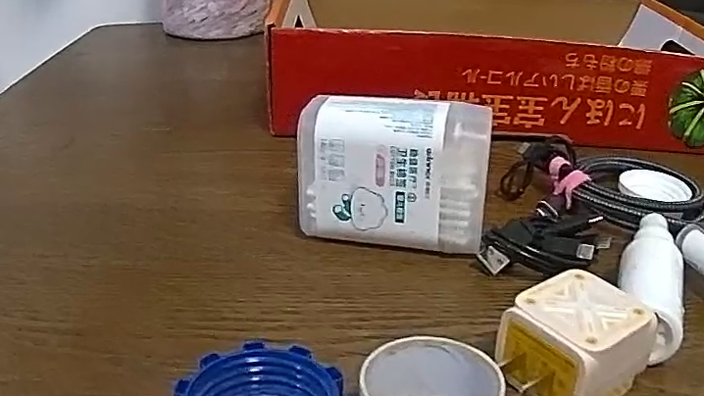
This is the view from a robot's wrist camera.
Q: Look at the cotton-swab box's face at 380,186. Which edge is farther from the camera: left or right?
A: the left edge
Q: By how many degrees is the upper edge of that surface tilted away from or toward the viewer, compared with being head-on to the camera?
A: toward the viewer by 24 degrees
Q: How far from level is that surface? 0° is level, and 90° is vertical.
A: 90 degrees
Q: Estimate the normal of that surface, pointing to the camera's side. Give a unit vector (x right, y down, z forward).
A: x=-0.21, y=0.42, z=-0.88
